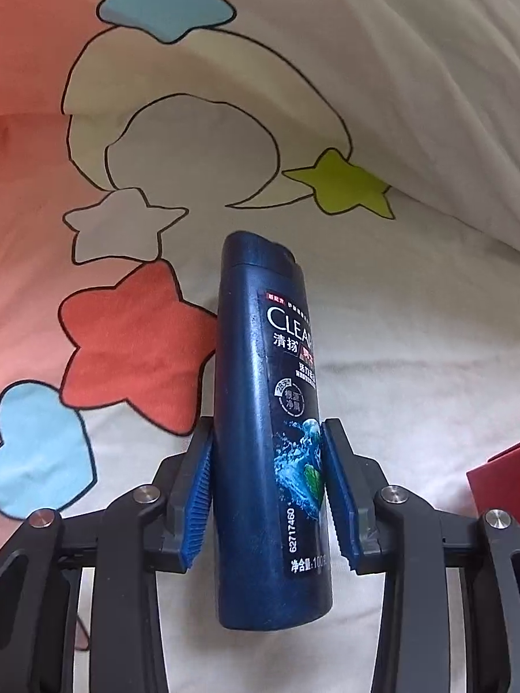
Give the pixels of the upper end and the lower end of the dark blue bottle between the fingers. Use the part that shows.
260,230 and 275,630
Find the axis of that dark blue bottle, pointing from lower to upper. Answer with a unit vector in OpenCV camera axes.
[-0.03, -0.91, 0.42]
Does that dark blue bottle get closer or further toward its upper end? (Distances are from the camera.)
Further.
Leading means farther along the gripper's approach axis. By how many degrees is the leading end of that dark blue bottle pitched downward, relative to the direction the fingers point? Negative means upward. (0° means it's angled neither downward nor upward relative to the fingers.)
-48
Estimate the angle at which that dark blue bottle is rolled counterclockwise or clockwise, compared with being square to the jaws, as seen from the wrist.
CCW by 3 degrees.
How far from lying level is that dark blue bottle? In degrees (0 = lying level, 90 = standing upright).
4 degrees.
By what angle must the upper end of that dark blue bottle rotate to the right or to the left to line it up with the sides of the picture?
Turn it right by 2 degrees.
